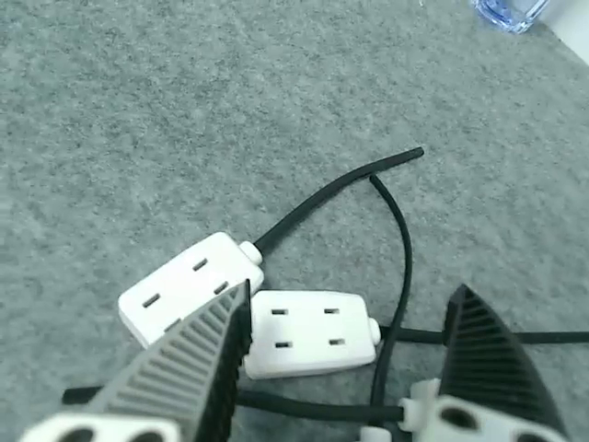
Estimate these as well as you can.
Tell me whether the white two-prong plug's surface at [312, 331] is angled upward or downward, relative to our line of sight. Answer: up
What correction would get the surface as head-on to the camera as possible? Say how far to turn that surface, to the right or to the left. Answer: turn it 27° left
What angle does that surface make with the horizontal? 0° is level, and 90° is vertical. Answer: 8°
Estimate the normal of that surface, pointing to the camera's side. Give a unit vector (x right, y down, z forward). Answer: [0.40, -0.42, -0.81]
